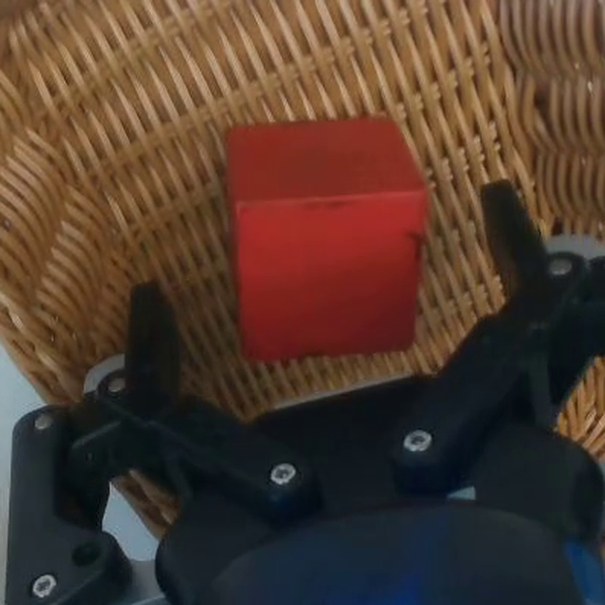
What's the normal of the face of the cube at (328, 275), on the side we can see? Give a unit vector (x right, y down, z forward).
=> (0.13, 0.55, -0.83)
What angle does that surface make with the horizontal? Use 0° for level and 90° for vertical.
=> 1°.
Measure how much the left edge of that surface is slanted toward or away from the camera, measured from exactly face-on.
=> 10° toward the camera.
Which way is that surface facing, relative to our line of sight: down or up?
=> Down.
